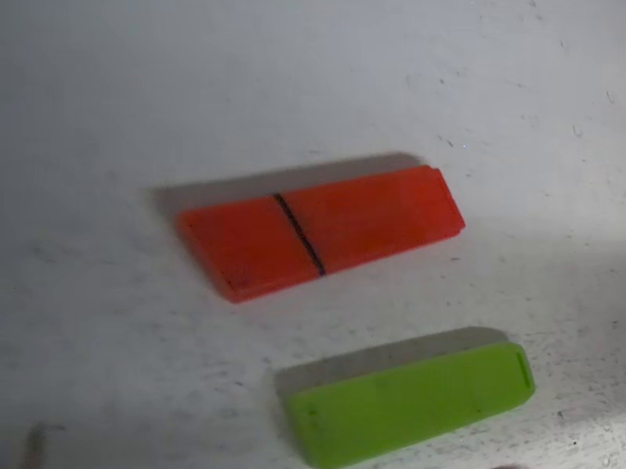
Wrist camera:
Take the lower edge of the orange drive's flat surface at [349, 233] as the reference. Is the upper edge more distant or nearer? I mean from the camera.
more distant

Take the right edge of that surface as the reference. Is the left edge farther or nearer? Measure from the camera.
nearer

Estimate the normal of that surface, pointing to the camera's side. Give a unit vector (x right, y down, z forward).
x=0.31, y=-0.23, z=-0.92

